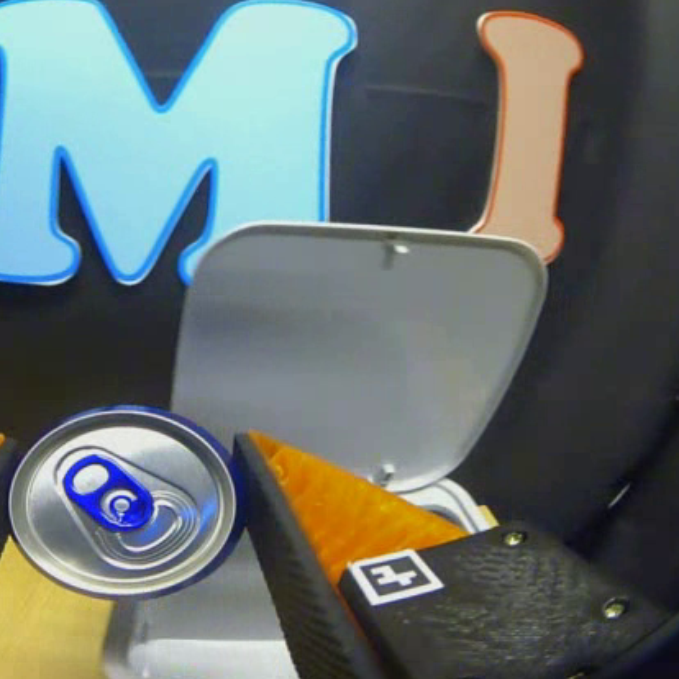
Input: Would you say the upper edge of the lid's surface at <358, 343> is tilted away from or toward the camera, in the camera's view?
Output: Toward.
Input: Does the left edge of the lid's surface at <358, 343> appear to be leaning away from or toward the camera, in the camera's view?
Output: Toward.
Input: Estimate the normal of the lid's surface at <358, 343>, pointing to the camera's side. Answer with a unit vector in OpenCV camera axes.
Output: (0.21, 0.51, -0.83)
